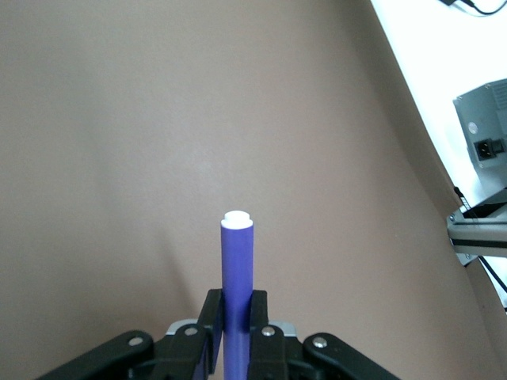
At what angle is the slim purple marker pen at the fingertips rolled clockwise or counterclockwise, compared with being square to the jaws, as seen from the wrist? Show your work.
Ends: lower (237, 379); upper (236, 210)
Axis, upper to lower (right, down, forward): (-0.01, 0.98, 0.20)
Fingers: (0.01, -0.08, 1.00)
Result: clockwise by 2 degrees
